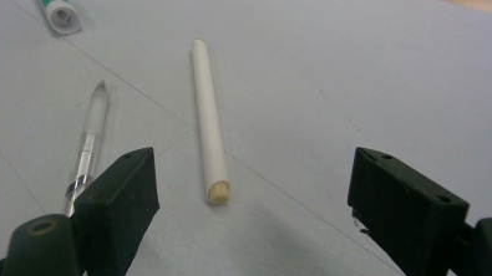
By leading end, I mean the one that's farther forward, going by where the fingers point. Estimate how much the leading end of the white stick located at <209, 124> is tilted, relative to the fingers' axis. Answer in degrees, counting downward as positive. -33
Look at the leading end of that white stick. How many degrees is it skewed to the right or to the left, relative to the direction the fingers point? 10 degrees left
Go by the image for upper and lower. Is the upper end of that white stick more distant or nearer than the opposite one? More distant
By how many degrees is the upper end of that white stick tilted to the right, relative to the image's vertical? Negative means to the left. -8
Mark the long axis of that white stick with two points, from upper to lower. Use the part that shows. <197, 40> and <220, 204>
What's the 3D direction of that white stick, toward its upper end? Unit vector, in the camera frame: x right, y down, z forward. x=-0.18, y=-0.74, z=0.65
